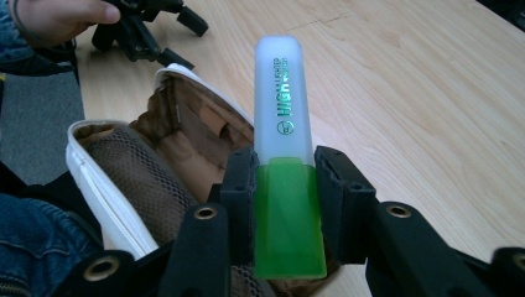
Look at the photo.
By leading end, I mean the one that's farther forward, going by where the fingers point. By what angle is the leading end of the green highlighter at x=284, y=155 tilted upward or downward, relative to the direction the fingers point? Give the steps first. Ends: upper x=276, y=35; lower x=293, y=278
Axis, lower to upper (right, down, forward): (-0.02, -0.89, 0.46)
Fingers: (-0.01, -0.31, 0.95)
Result: 45° upward
